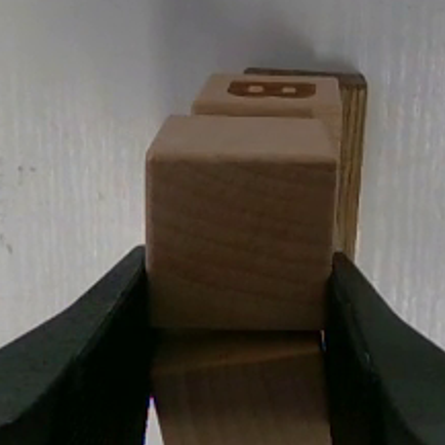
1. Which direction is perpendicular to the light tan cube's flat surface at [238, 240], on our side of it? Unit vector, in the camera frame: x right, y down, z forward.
(-0.11, 0.35, -0.93)
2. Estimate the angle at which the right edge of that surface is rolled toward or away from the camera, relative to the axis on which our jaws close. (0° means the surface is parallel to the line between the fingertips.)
2° toward the camera.
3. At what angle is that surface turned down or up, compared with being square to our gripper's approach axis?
33° up.
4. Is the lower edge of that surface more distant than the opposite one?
Yep.
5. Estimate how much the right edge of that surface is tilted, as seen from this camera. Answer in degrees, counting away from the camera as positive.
-6
